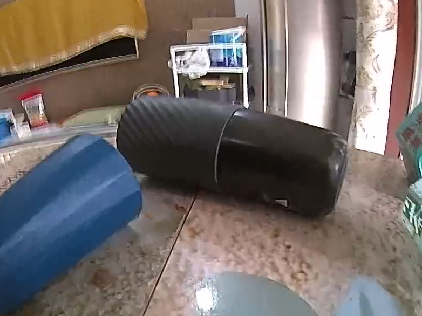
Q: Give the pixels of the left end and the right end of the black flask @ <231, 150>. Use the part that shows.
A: <115, 134> and <343, 182>
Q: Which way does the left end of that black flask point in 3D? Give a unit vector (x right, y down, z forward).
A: x=-0.92, y=-0.18, z=0.35
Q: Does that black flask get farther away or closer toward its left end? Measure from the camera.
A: farther away
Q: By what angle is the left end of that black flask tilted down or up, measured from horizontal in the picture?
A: 12° up
